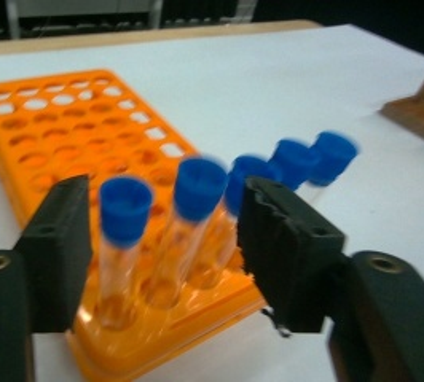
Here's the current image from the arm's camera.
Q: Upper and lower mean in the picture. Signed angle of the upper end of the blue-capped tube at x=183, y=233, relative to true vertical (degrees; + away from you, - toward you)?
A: -1
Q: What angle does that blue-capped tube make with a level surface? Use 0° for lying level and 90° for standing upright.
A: 88°
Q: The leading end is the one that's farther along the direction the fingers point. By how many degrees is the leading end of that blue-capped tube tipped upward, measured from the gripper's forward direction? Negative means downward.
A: -62
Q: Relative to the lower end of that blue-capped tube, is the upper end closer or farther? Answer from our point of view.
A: closer
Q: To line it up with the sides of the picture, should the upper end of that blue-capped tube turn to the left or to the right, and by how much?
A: turn it 20° to the left
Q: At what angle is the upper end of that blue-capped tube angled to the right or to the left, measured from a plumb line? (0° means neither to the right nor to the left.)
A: 2° to the right
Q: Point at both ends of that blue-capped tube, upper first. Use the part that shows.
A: x=209, y=159 and x=157, y=308
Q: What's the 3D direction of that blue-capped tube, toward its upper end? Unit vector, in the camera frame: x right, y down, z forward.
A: (0.27, -0.70, -0.66)
